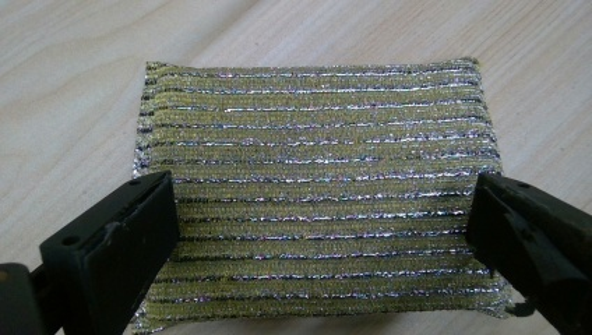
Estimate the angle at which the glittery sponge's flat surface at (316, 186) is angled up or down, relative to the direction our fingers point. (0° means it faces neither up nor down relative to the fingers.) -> Up by 29°.
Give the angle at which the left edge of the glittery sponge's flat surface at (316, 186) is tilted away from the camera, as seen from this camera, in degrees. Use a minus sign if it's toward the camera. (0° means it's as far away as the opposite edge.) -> -4
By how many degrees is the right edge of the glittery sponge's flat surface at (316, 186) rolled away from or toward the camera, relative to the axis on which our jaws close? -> Away by 1°.
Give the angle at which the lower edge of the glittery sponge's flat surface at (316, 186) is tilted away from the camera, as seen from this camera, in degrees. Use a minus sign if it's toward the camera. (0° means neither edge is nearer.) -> -8
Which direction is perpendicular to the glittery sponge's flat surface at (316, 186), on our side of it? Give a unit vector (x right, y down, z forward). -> [0.01, -0.20, -0.98]
